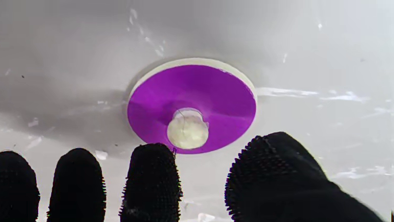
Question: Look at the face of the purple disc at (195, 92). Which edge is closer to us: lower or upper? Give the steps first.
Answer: Normal (right, down, forward): [-0.07, 0.64, -0.76]
Result: The upper edge

